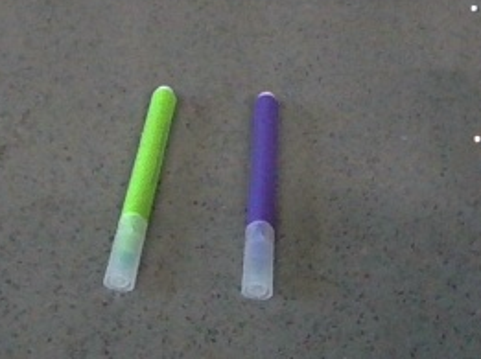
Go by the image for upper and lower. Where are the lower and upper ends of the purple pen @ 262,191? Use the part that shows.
256,298 and 267,92

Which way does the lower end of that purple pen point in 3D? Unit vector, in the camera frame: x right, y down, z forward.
[-0.07, 0.79, -0.61]

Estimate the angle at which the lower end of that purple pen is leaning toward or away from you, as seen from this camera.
toward me by 37°

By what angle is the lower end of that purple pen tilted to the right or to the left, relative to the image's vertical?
to the left by 3°

